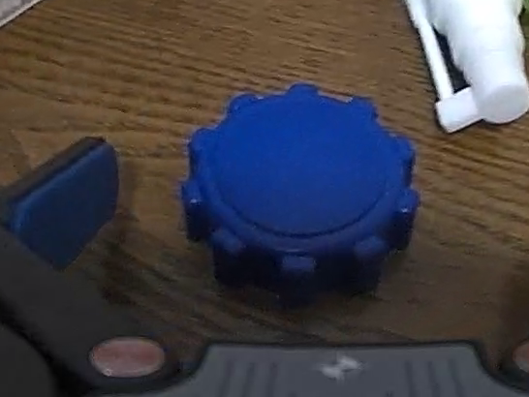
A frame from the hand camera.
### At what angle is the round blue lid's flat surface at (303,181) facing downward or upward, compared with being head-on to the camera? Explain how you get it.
Normal (right, down, forward): x=-0.10, y=-0.50, z=-0.86
Result: upward by 31 deg

